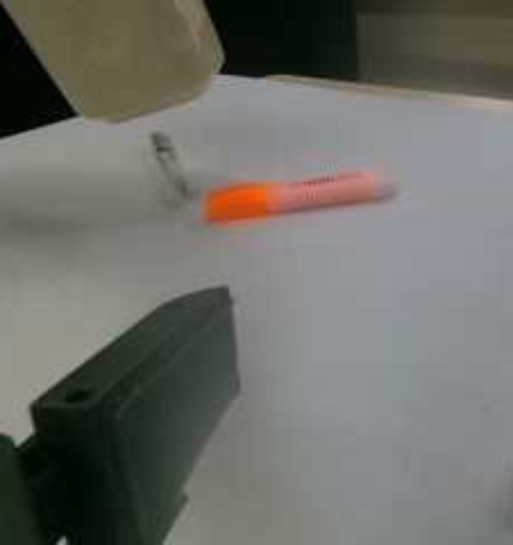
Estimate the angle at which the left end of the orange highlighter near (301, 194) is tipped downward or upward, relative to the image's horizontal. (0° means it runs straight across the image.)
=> down by 8°
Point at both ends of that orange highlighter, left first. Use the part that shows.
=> (203, 207) and (393, 181)
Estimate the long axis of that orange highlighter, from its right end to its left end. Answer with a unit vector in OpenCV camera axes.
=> [-0.97, 0.15, 0.21]
